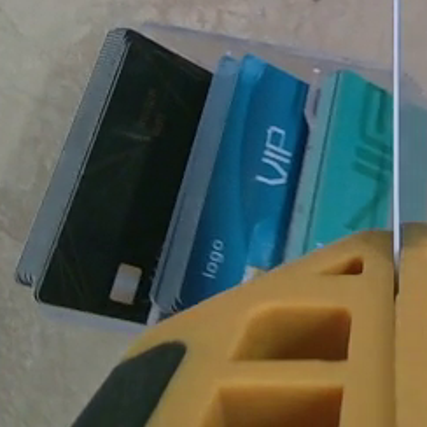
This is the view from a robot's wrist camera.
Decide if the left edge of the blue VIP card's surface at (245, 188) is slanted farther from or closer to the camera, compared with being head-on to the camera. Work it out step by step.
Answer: Normal (right, down, forward): [0.52, -0.05, -0.85]
Result: closer to the camera
